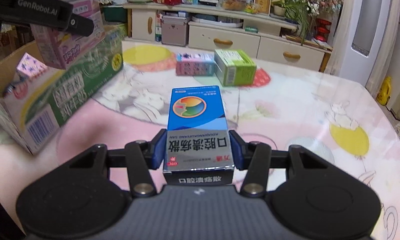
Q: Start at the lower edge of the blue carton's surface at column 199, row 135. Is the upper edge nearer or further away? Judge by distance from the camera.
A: Further away.
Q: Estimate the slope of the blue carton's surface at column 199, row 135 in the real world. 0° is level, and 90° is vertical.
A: 8°.
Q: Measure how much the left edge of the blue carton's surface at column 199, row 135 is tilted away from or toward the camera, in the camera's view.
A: 5° away from the camera.
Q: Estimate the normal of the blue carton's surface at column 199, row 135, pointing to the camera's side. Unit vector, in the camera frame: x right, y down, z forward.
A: x=-0.06, y=-0.71, z=-0.71
